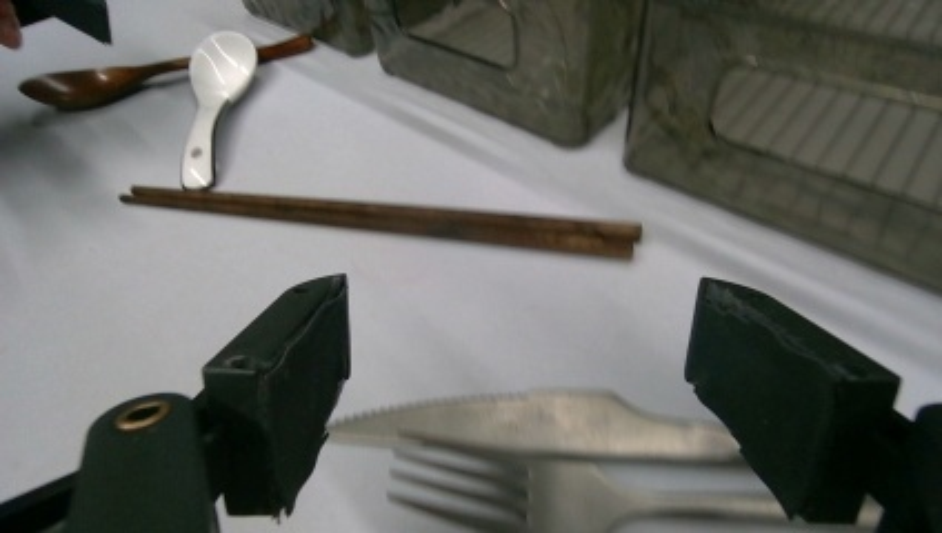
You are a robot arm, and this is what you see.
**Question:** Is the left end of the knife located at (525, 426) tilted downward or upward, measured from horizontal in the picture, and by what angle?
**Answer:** Upward by 2°.

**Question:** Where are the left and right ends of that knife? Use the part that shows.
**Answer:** (330, 417) and (737, 434)

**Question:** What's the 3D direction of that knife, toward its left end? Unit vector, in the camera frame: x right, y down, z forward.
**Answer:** [-0.99, 0.01, 0.15]

